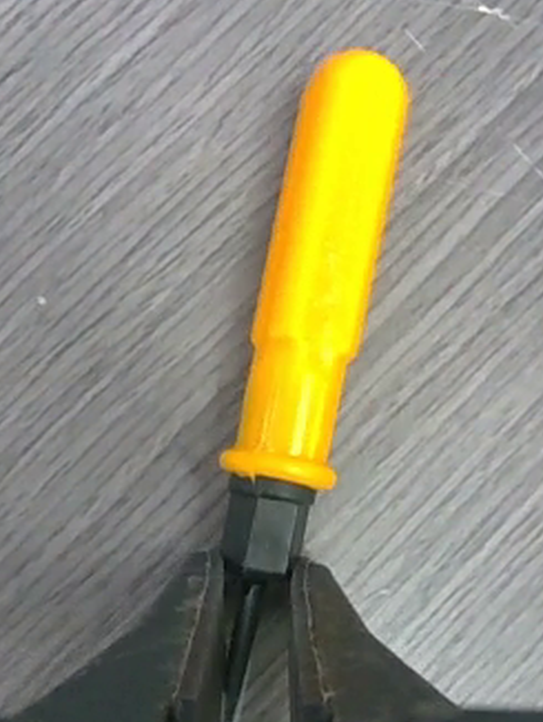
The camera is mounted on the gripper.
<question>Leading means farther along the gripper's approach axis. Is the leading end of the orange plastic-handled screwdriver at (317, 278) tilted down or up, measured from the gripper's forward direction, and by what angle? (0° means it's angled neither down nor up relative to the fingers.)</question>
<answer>38° up</answer>
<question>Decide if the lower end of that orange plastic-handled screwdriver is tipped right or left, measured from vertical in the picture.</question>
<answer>left</answer>
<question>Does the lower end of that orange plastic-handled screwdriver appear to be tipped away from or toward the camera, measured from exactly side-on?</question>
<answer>toward</answer>
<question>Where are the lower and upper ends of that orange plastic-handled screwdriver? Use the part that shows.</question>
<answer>(274, 484) and (364, 50)</answer>
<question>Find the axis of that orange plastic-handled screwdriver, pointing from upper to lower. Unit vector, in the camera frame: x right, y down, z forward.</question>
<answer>[-0.20, 0.97, -0.16]</answer>
